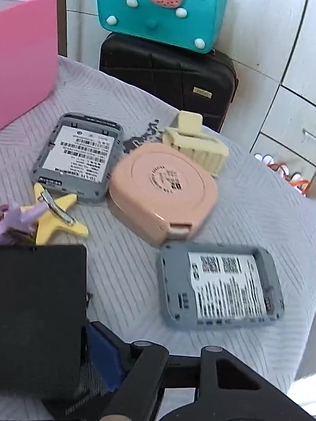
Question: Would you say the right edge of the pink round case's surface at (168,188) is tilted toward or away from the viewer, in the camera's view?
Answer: Away.

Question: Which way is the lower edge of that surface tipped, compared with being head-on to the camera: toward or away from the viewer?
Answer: Toward.

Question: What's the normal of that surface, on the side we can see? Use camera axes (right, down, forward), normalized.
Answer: x=0.29, y=-0.58, z=-0.76

